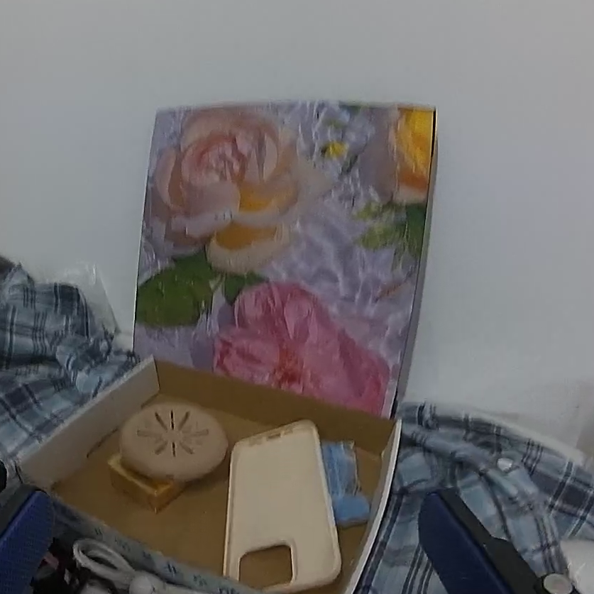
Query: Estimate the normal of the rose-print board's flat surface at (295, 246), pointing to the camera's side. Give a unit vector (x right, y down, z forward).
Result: x=-0.34, y=0.05, z=-0.94
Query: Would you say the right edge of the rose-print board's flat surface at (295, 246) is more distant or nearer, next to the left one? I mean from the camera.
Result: Nearer
